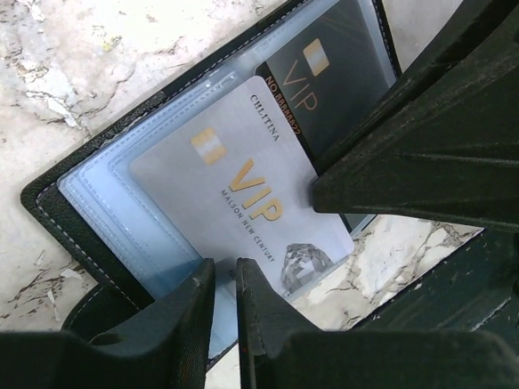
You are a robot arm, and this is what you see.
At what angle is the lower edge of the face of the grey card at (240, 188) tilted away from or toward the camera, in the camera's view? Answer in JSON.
{"direction": "away", "degrees": 13}
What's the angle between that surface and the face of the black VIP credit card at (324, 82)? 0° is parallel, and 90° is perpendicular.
8°
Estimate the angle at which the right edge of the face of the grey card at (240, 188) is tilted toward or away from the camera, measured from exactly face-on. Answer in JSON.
{"direction": "away", "degrees": 19}
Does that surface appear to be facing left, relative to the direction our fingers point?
nope
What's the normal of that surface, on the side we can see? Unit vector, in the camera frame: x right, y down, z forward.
[0.35, 0.23, -0.91]
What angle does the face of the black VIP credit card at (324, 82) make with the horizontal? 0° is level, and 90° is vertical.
2°
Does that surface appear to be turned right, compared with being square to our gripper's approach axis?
yep
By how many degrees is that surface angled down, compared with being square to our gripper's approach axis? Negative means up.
-36
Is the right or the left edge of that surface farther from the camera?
right
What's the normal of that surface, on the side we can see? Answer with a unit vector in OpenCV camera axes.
[0.47, 0.16, -0.86]
